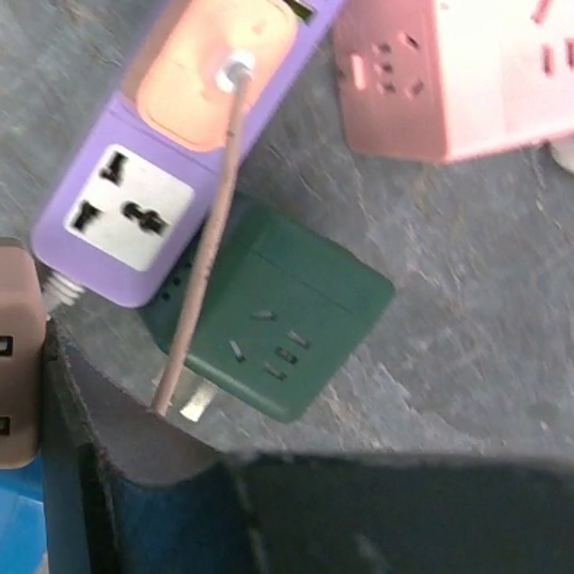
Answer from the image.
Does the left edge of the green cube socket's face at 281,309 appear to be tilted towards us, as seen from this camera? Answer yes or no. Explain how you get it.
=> Normal (right, down, forward): [0.40, 0.26, -0.88]
Result: Yes.
